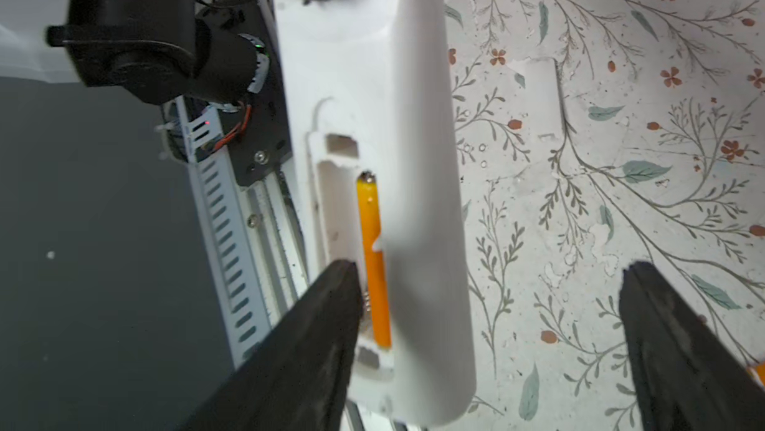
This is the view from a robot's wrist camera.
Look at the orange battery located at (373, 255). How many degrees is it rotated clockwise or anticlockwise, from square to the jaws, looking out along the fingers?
anticlockwise by 7°
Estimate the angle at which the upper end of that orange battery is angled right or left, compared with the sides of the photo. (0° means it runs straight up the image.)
left by 6°
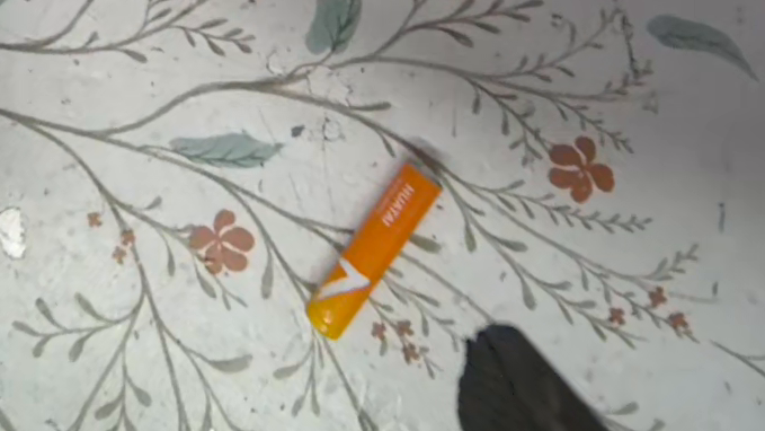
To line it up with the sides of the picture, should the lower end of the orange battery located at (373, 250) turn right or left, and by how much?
turn it right by 33°
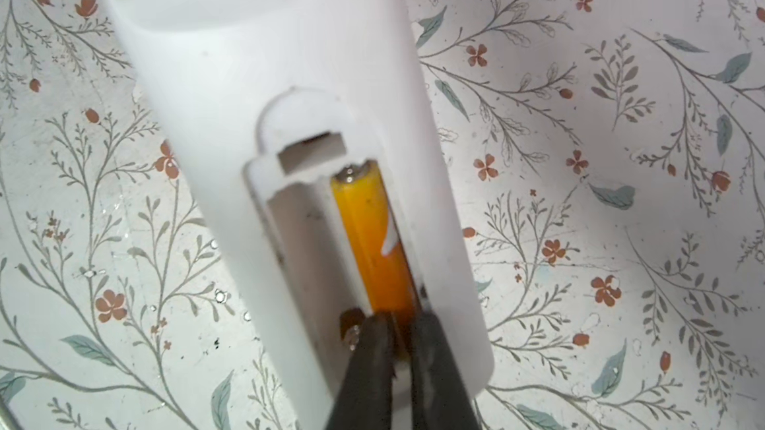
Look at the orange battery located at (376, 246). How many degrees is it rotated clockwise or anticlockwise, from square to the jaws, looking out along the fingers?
anticlockwise by 16°
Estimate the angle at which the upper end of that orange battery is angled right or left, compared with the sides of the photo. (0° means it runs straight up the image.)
left by 18°
